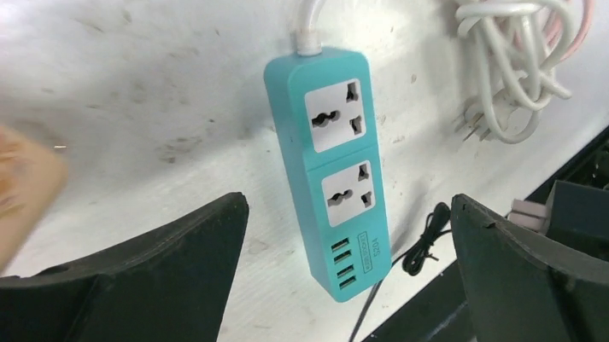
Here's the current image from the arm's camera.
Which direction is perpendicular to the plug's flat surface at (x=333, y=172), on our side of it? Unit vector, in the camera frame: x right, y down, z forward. [0.43, 0.31, -0.84]
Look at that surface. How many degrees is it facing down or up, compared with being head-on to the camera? 21° down
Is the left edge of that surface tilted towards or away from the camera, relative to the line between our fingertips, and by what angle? 34° towards
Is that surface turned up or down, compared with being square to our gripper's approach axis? up
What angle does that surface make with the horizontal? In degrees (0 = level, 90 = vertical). 1°
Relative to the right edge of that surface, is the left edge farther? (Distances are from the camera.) nope
